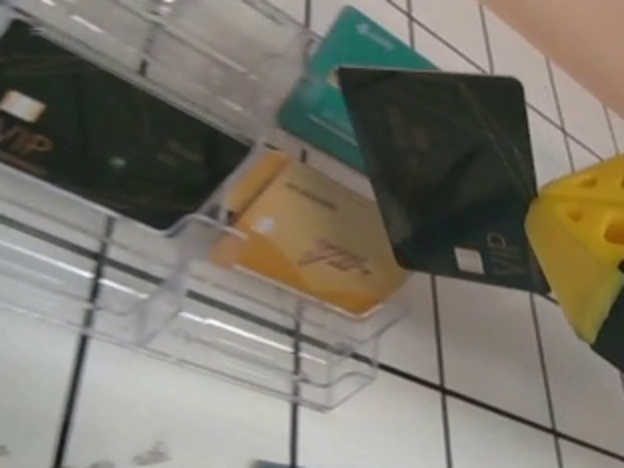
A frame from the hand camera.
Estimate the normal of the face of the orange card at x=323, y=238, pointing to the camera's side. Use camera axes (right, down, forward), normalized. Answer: [0.19, 0.65, -0.74]
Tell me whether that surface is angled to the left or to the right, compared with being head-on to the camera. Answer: Right
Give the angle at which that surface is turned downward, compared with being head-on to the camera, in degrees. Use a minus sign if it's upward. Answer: 42
